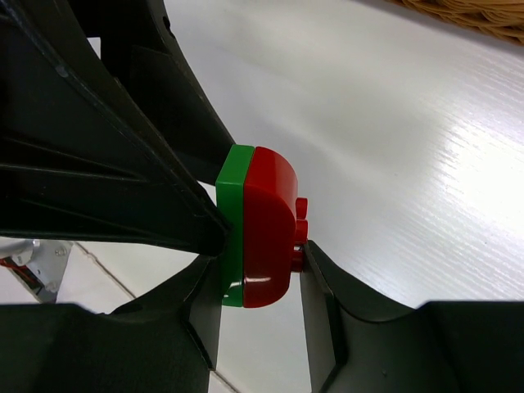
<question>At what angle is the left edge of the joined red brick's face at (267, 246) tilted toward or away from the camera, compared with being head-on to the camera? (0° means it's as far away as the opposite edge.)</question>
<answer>2° away from the camera.</answer>
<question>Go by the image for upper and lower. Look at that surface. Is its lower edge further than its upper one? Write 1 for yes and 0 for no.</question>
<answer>1</answer>
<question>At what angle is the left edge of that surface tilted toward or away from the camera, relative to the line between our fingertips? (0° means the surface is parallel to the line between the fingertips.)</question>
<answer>2° away from the camera.</answer>
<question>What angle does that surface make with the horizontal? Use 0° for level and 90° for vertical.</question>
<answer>32°.</answer>
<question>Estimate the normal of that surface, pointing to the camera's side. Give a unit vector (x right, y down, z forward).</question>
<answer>(-0.04, 0.53, -0.85)</answer>
